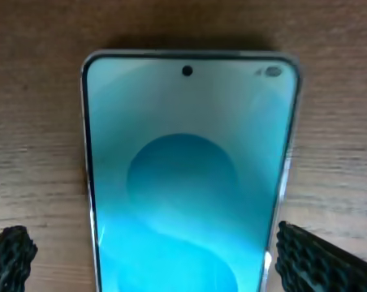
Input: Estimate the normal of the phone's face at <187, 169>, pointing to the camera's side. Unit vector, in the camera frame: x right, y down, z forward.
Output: [0.00, 0.32, -0.95]
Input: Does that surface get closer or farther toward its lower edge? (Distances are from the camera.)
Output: farther
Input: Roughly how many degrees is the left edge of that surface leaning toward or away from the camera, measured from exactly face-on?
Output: toward the camera by 1°
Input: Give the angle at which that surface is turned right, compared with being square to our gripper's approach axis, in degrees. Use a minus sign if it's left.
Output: -5
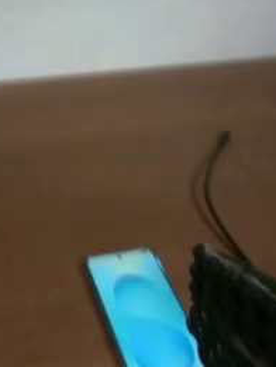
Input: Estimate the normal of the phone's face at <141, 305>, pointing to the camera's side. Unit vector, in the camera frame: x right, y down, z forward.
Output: [0.18, -0.68, -0.71]
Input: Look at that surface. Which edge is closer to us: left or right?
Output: the left edge
